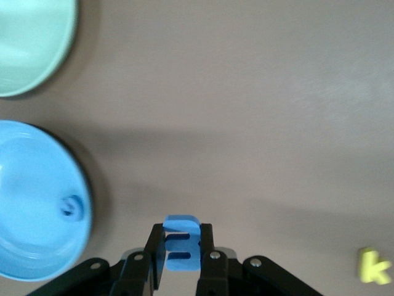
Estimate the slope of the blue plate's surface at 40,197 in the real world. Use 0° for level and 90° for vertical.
2°
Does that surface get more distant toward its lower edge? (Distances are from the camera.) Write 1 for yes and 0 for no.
1
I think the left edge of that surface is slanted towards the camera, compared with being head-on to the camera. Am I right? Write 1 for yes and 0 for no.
0
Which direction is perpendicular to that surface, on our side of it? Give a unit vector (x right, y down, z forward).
[-0.19, 0.14, -0.97]
